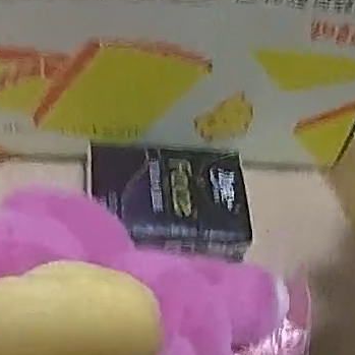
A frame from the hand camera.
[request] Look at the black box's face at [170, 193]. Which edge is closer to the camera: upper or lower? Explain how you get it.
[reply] Normal (right, down, forward): [0.18, -0.64, -0.75]
Result: lower
